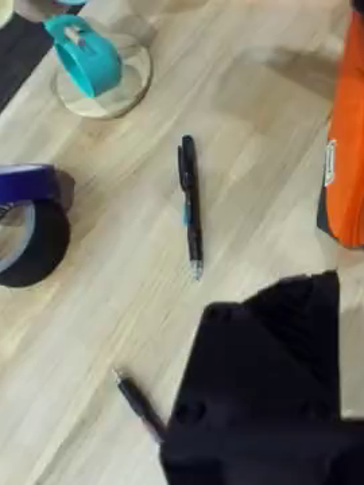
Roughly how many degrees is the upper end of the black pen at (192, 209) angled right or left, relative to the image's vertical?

Left by 5 deg

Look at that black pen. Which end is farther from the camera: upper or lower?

Upper

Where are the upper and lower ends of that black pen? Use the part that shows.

(185, 136) and (198, 279)

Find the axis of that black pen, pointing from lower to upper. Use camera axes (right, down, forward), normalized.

x=-0.07, y=-0.95, z=0.30

